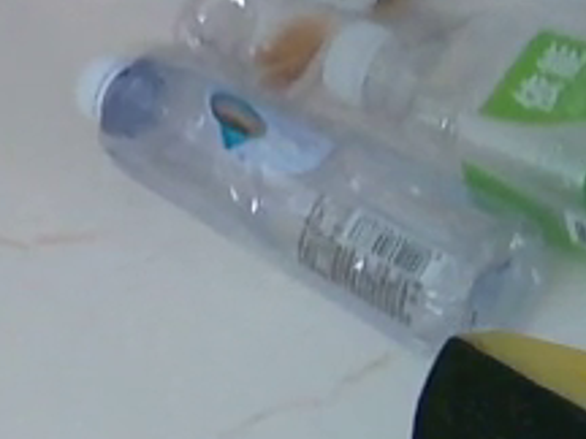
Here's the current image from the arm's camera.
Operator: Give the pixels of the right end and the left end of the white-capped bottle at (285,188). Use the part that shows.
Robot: (520,319) and (84,76)
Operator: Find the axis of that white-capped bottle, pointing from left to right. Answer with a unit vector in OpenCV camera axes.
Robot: (0.72, 0.42, -0.56)
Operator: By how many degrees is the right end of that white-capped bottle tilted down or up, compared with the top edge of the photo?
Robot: 29 deg down
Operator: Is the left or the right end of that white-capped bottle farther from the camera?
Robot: The left end
